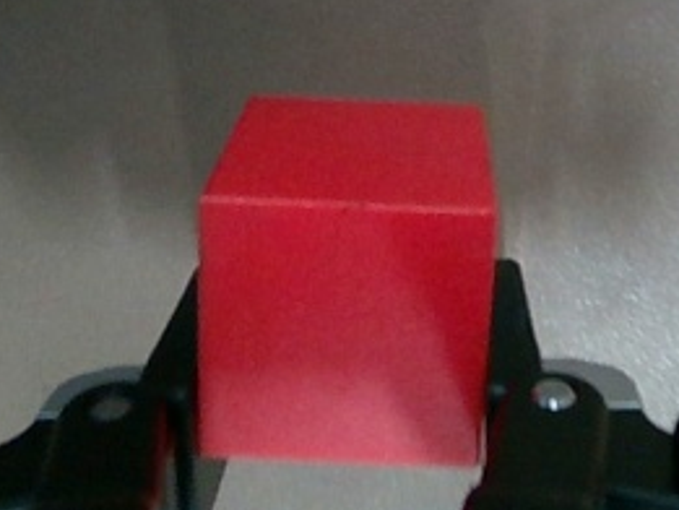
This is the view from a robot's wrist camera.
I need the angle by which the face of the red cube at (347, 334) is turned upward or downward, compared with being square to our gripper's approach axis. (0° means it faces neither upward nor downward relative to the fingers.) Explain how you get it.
Normal (right, down, forward): x=-0.09, y=0.43, z=-0.90
Fingers: x=0.07, y=-0.40, z=0.91
Result: 2 deg down
